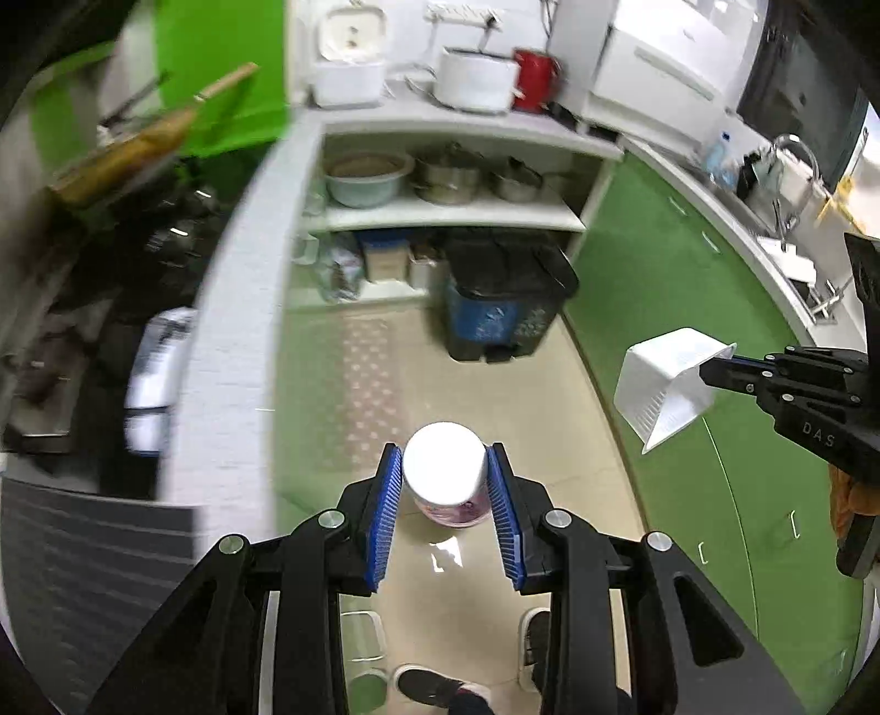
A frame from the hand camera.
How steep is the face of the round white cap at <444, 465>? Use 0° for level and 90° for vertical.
11 deg
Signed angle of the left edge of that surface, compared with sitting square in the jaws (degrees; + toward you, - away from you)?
1
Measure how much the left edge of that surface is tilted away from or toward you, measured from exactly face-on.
2 deg toward
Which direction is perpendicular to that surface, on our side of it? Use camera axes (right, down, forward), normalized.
x=0.02, y=-0.43, z=-0.90
